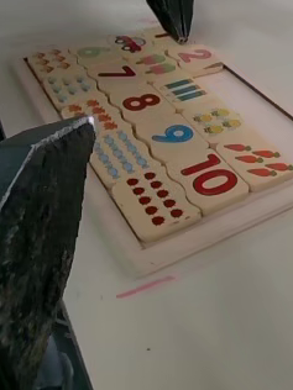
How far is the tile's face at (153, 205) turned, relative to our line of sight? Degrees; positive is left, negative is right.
3
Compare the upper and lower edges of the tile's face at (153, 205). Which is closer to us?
Lower.
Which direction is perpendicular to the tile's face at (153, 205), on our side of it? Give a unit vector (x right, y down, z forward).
[-0.05, -0.70, -0.71]
